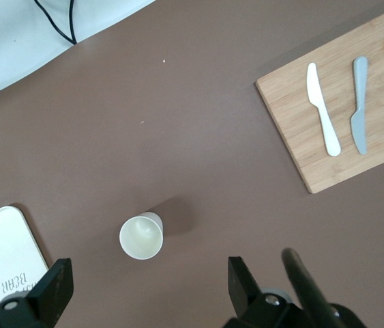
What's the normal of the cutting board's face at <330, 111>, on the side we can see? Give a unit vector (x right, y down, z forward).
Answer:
(-0.01, 0.04, -1.00)
